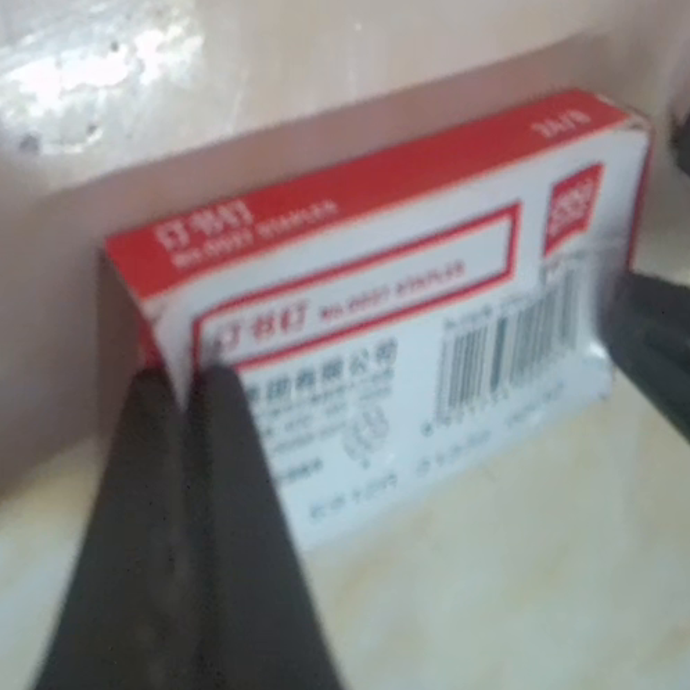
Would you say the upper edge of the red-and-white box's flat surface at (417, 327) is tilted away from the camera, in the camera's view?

No.

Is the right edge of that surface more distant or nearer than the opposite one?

More distant.

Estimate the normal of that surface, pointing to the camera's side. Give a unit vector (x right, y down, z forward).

(0.56, 0.53, -0.64)

